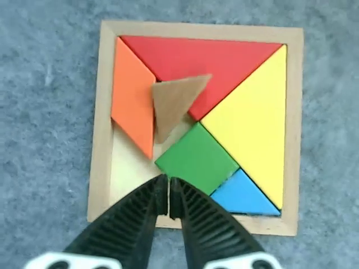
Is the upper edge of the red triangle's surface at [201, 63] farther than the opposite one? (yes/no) Yes.
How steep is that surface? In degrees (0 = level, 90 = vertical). 3°.
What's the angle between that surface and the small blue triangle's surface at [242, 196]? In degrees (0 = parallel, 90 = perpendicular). 4°.
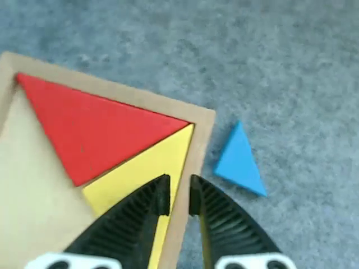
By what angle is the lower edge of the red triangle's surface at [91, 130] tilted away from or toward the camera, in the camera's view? 7° toward.
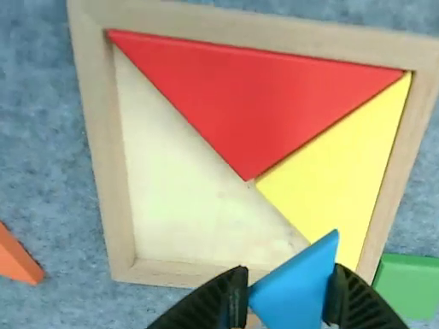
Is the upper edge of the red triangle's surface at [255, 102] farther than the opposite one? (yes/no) No.
